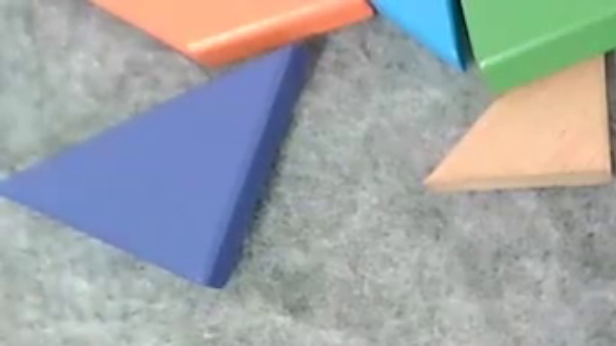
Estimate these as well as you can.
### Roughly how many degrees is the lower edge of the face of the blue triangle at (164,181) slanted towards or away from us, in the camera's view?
13 deg towards.

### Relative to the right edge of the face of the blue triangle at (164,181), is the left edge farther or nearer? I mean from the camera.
Farther.

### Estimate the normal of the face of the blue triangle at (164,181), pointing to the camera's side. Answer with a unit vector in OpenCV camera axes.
x=-0.37, y=-0.22, z=-0.90

